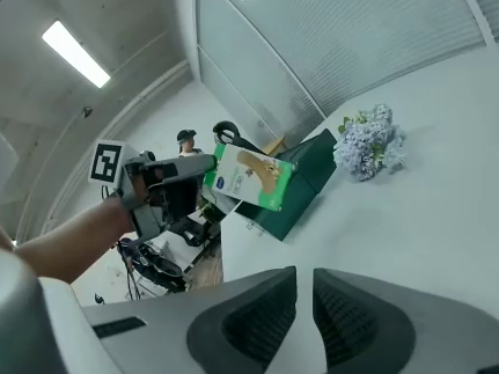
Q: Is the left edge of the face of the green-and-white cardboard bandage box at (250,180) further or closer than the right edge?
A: Further.
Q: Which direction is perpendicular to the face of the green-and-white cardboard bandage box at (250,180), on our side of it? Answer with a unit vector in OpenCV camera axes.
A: x=-0.28, y=-0.01, z=-0.96
